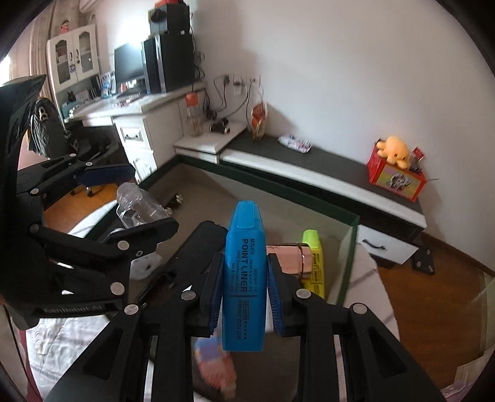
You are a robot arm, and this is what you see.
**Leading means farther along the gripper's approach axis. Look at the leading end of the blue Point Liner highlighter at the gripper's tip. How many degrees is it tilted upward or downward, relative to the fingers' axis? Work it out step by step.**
Ends: upper (246, 200); lower (243, 352)
Axis, lower to upper (right, down, forward): [0.01, -0.74, 0.67]
Fingers: [-0.02, -0.20, 0.98]
Result: 37° upward.

